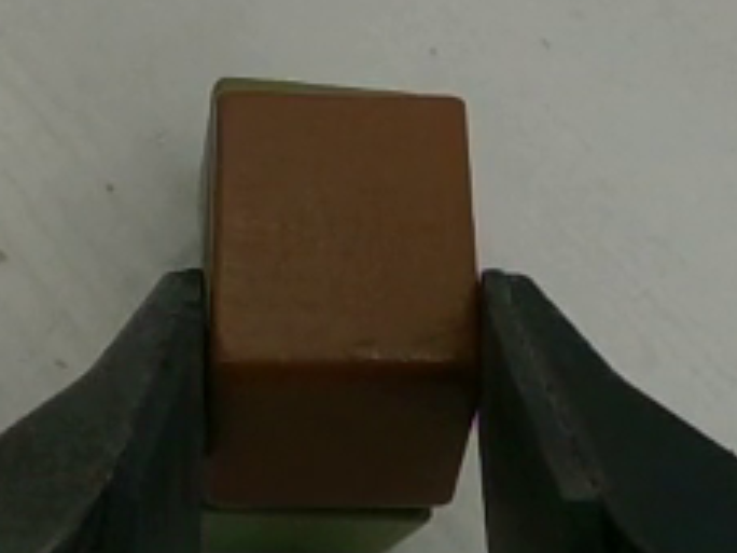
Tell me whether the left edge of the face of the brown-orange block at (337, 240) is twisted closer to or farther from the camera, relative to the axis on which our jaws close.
Closer
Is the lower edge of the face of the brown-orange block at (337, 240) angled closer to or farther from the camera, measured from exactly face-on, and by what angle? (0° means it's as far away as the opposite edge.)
29° closer
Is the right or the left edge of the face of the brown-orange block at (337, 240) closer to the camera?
Left
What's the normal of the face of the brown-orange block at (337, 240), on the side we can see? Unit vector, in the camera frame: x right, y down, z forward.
(0.17, -0.45, -0.88)
